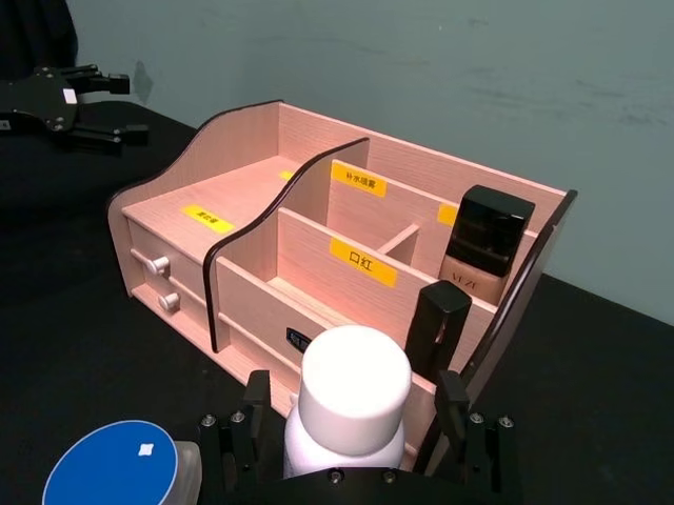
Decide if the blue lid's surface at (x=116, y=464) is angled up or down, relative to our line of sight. Up.
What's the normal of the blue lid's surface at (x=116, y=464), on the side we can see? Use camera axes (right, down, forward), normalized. (0.03, -0.82, -0.57)
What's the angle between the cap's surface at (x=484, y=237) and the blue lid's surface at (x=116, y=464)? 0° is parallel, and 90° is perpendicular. 88°.
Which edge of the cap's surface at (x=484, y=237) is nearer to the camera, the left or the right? Right.
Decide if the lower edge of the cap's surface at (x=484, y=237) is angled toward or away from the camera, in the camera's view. Away.
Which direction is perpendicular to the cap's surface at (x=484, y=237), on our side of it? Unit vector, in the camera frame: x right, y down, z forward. (-0.56, 0.43, -0.71)
